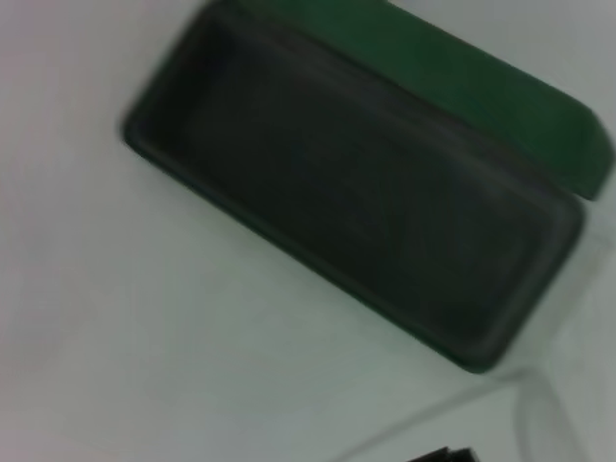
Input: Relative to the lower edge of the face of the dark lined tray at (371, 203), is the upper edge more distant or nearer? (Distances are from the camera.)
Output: more distant
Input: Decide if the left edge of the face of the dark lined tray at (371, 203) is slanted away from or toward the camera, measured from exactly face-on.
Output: away from the camera
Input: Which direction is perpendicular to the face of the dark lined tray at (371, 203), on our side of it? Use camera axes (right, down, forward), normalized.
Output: (-0.32, -0.26, -0.91)
